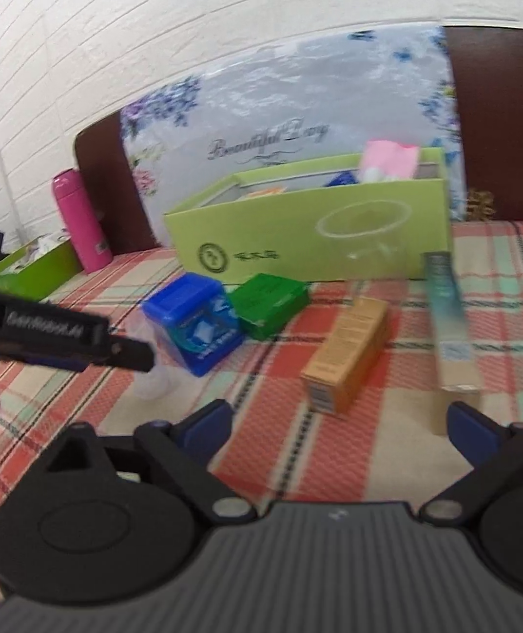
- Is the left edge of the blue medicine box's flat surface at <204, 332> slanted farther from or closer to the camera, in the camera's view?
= Closer.
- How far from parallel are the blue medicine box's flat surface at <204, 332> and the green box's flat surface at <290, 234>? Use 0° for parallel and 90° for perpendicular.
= 66 deg.
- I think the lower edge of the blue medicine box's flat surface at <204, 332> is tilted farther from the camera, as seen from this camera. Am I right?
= Yes.
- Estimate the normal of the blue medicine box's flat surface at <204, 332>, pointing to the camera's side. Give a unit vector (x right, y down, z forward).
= [0.62, 0.23, -0.75]
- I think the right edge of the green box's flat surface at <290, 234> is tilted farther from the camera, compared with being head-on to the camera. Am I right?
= No.
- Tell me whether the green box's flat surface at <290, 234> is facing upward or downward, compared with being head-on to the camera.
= Down.
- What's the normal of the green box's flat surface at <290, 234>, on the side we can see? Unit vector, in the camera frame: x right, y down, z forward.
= [-0.39, 0.62, -0.68]
